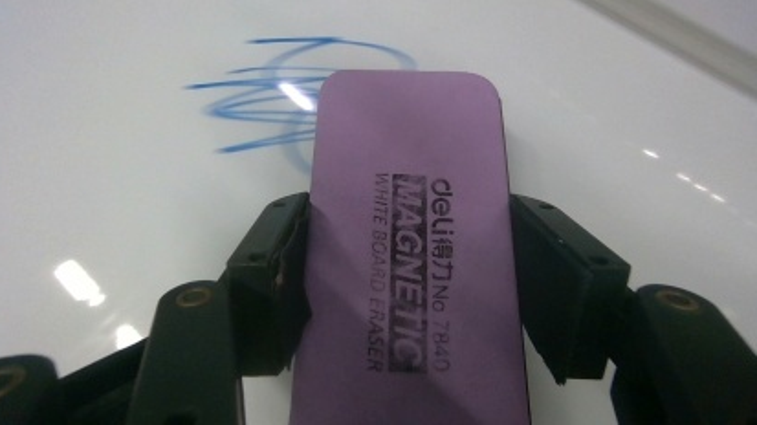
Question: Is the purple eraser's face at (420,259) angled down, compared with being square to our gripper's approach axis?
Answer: nope

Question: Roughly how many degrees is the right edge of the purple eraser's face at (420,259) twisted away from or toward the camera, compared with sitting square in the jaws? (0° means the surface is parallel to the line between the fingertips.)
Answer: 2 degrees toward the camera

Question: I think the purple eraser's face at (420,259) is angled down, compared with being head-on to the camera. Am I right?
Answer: nope

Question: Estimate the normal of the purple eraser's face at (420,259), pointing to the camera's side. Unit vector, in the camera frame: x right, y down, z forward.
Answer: x=0.01, y=-0.29, z=-0.96

